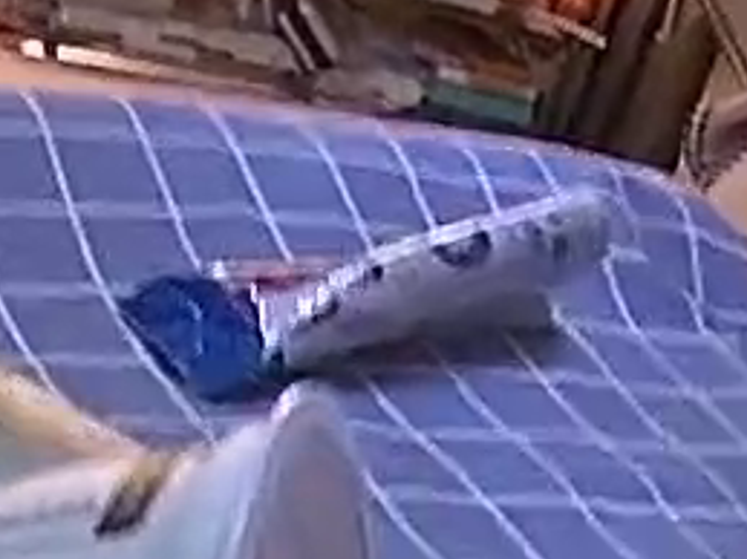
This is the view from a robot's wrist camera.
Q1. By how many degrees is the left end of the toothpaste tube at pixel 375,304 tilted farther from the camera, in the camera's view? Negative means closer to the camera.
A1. -39

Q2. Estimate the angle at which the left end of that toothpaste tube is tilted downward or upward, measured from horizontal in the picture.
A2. 15 degrees downward

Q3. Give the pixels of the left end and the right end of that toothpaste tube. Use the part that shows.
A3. 137,372 and 614,245

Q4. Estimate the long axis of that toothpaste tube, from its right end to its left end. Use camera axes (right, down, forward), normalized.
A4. [-0.75, 0.20, -0.63]

